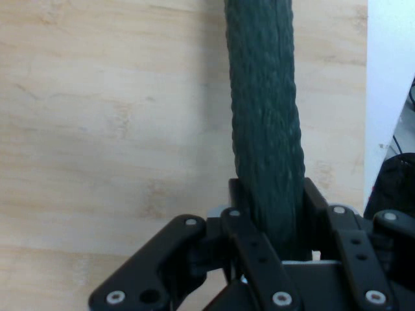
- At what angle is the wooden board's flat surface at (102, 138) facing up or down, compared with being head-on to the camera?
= Up by 16 deg.
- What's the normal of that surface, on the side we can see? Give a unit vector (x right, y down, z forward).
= (0.08, -0.23, -0.97)
